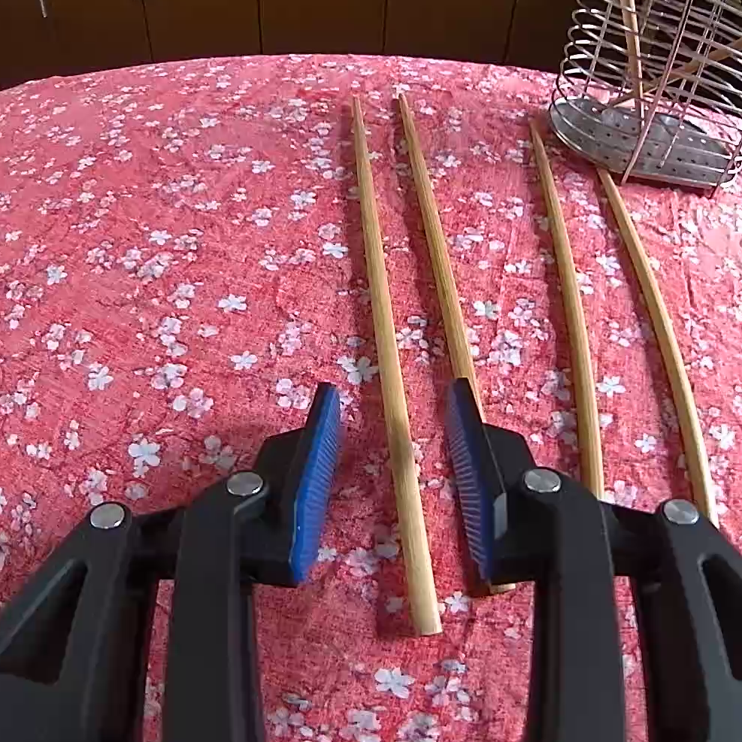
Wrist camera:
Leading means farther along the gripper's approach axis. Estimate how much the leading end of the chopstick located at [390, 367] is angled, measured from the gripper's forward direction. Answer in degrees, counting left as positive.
8

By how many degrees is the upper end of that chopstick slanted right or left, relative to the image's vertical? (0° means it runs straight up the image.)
8° left

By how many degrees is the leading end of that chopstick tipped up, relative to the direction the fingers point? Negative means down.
34

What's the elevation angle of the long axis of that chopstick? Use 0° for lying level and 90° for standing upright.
0°

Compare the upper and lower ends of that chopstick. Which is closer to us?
lower

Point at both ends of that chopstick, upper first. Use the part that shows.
[354, 96] and [428, 634]

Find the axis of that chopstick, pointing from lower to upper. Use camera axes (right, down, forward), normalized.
(-0.09, -0.86, 0.49)

